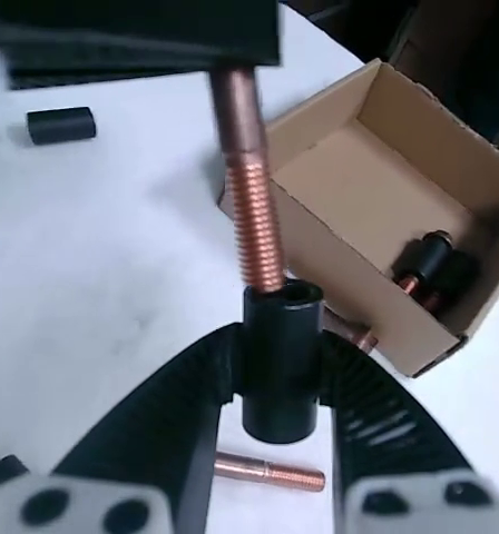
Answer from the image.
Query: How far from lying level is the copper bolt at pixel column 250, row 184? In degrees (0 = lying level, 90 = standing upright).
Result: 43°
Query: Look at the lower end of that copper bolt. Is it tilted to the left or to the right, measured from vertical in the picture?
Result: right
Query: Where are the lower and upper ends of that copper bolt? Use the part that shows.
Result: column 268, row 292 and column 231, row 68
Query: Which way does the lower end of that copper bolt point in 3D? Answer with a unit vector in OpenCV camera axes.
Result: (0.16, 0.95, 0.27)
